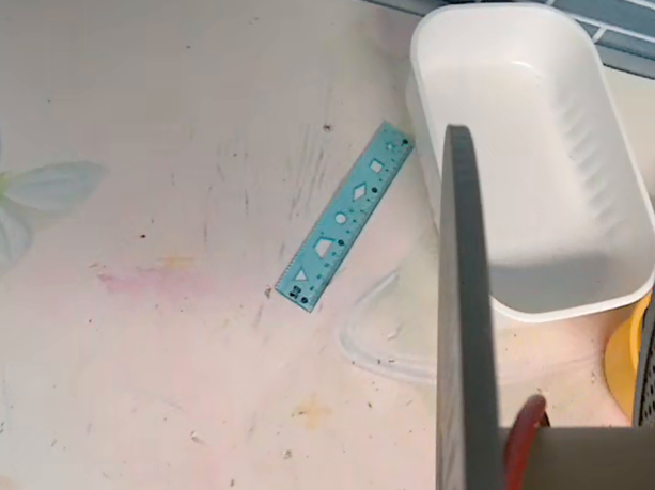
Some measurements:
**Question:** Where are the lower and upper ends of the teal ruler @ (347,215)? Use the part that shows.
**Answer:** (292,303) and (400,131)

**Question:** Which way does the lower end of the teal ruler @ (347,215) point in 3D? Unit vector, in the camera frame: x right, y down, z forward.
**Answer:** [-0.52, 0.78, -0.36]

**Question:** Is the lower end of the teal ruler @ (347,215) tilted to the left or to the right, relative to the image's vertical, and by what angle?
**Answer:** Left by 32°

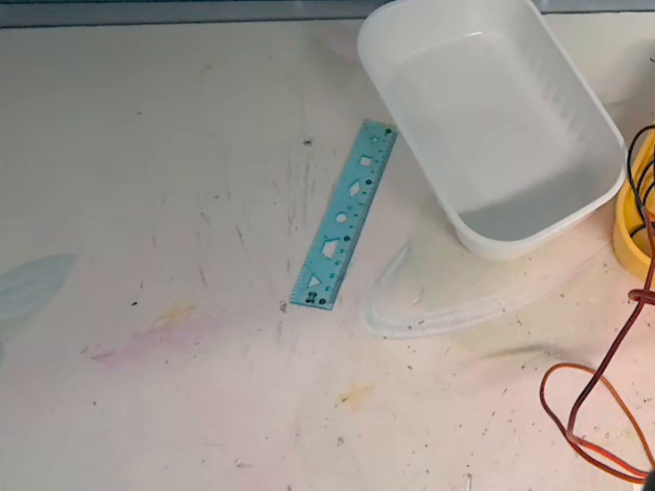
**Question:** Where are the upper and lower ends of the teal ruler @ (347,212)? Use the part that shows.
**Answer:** (382,122) and (309,308)

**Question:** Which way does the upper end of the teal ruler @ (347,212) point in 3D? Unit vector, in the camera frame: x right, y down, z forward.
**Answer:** [0.30, -0.90, 0.30]

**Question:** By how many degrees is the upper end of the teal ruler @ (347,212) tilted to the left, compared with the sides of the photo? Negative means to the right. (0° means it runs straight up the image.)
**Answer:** -21

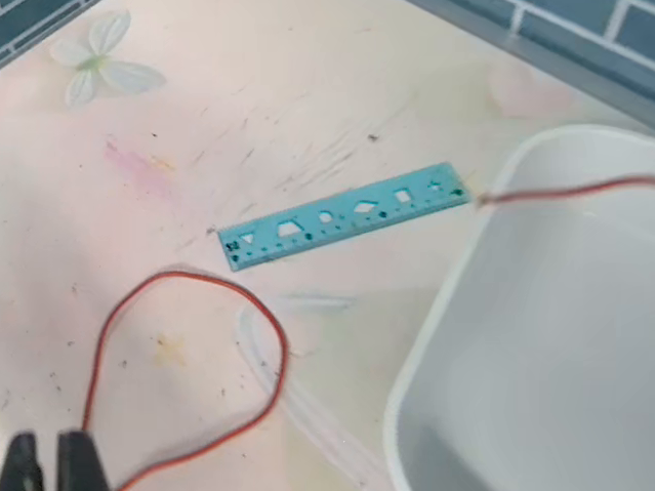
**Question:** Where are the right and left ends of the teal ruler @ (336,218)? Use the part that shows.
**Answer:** (462,180) and (223,253)

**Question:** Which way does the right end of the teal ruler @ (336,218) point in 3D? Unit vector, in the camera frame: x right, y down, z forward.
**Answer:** [0.91, -0.31, 0.25]

